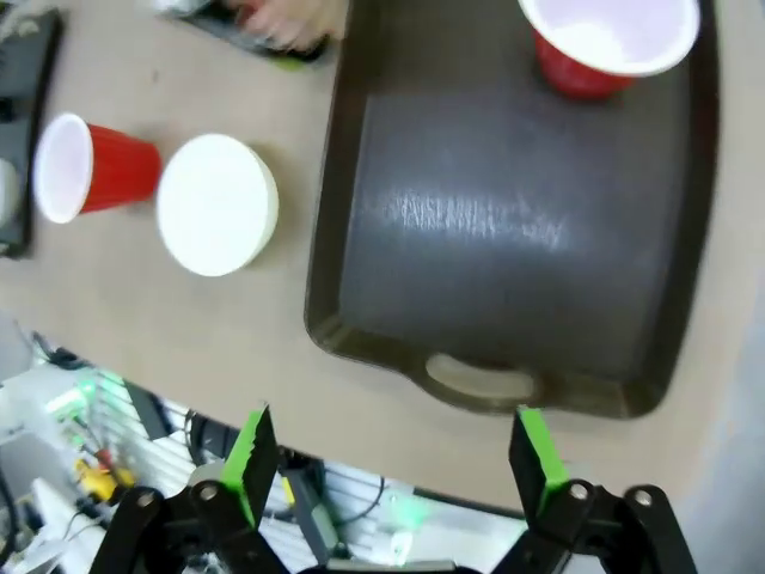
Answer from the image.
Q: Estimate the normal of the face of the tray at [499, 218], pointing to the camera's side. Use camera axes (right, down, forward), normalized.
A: x=-0.30, y=0.16, z=-0.94
